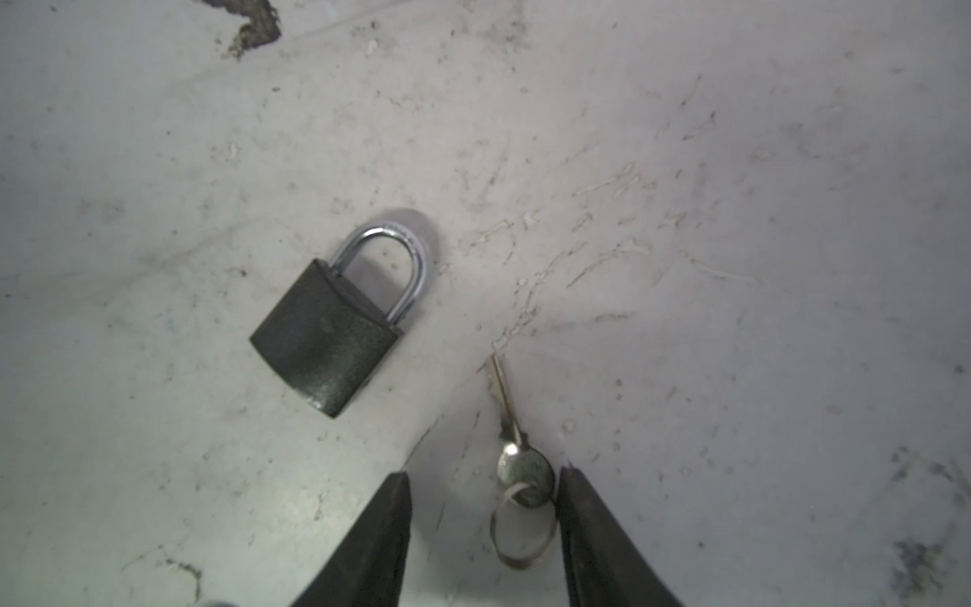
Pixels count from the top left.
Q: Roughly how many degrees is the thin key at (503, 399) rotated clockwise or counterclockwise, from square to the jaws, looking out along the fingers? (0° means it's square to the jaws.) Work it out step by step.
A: Ends: upper (491, 354); lower (515, 448)
Axis, lower to upper (right, down, forward): x=-0.27, y=-0.96, z=0.04
Fingers: x=-0.03, y=-0.47, z=0.88
Result: 18° counterclockwise.
